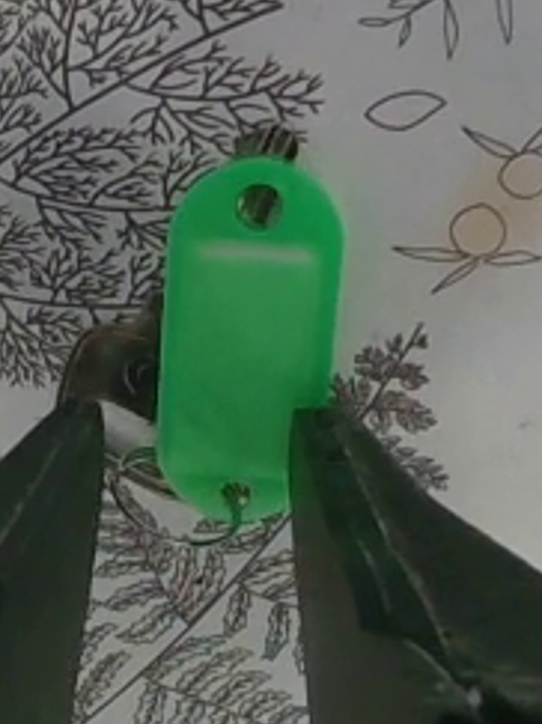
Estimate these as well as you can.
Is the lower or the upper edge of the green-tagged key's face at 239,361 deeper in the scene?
lower

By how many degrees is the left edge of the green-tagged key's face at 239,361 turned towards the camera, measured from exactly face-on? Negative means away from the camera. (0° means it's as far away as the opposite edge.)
-2

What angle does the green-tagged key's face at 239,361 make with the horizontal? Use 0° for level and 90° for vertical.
7°

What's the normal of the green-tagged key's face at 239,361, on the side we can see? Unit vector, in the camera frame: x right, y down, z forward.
(-0.01, 0.32, -0.95)

